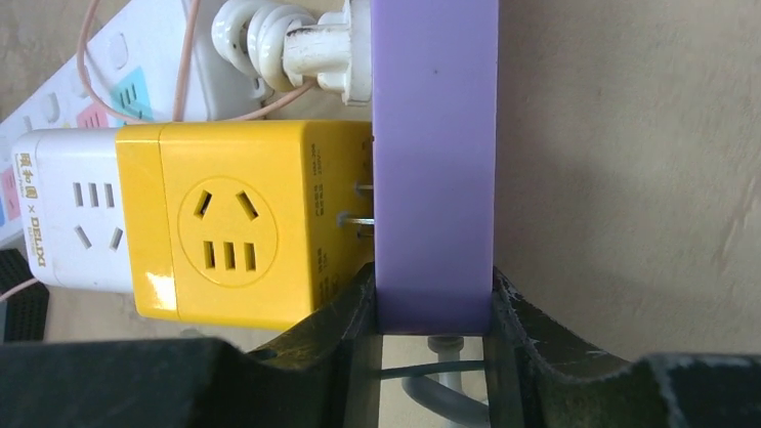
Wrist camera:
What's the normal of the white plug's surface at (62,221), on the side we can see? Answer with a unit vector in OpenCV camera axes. (-0.34, 0.23, -0.91)
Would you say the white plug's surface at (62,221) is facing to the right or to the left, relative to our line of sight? left
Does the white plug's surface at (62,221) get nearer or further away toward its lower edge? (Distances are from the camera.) further away
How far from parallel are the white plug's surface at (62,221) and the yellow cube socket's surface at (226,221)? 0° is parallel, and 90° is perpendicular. 2°
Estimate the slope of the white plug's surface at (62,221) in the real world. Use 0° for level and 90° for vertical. 18°
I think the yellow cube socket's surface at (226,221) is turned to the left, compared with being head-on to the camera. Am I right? yes
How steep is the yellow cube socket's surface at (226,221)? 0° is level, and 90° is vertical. 18°
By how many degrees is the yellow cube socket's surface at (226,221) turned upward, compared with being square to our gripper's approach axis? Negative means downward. 37
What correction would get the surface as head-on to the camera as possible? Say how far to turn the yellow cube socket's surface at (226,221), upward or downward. turn it up by 15°
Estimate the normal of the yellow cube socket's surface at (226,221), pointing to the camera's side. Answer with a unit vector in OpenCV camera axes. (-0.34, 0.19, -0.92)
